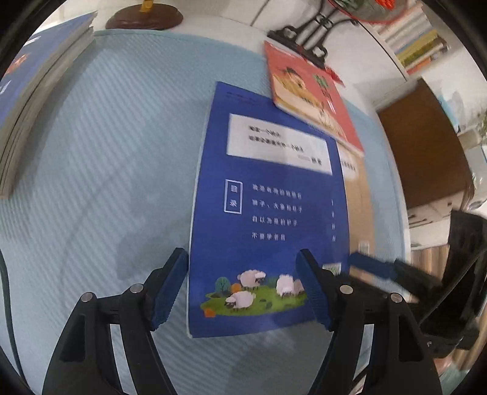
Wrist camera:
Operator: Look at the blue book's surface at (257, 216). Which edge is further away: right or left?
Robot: The right edge
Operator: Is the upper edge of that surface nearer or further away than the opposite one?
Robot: Further away
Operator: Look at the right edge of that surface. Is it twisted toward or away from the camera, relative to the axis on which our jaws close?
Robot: Away from the camera
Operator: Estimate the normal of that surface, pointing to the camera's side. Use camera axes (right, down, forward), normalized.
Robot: (0.39, -0.28, -0.88)
